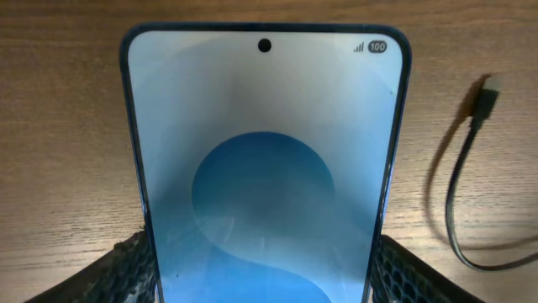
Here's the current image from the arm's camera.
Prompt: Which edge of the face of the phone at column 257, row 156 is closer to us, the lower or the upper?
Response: upper

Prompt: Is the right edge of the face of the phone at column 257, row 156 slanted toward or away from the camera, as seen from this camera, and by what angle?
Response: toward by 4 deg

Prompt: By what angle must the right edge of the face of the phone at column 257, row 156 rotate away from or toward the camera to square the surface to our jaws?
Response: turn it away from the camera by 1 deg

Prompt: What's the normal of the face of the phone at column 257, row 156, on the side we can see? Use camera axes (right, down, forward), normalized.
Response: [-0.02, 0.32, -0.95]

